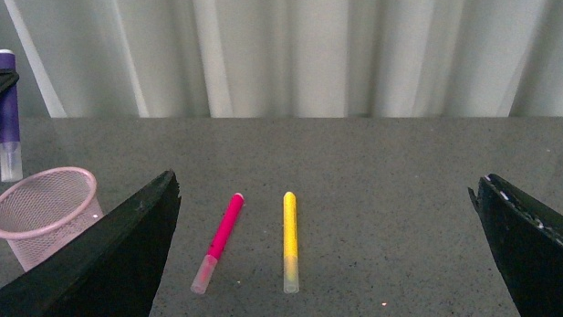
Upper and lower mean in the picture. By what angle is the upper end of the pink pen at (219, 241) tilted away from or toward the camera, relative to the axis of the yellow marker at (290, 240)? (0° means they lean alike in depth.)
Toward the camera by 3°.
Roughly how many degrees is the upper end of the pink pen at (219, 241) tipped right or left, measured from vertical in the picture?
Right by 25°.
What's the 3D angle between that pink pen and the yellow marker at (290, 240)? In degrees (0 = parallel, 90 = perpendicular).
14°.
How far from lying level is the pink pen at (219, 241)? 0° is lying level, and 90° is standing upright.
3°.
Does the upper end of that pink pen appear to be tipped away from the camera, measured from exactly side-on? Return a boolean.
True
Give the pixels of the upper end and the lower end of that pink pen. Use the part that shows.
(241, 194) and (195, 293)
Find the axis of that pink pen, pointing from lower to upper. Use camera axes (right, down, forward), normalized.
[0.24, -0.63, 0.74]
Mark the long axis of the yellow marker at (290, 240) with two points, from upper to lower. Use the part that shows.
(289, 192) and (291, 292)
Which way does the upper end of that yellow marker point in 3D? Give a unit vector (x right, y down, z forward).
[0.00, -0.66, 0.76]
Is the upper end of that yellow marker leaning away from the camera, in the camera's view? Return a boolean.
True
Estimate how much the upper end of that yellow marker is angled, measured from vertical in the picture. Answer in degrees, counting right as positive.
-1
